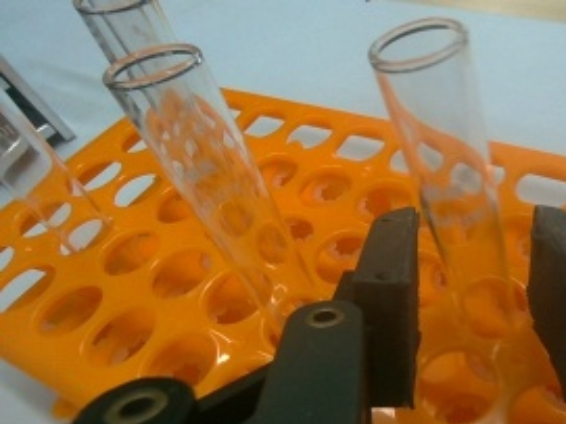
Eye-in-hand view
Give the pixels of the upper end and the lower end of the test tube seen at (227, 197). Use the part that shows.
(139, 51) and (301, 318)
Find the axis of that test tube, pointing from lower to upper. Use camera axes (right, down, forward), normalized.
[-0.31, -0.68, -0.67]
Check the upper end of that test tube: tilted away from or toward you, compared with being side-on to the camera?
toward
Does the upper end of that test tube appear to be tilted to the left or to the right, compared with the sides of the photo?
left
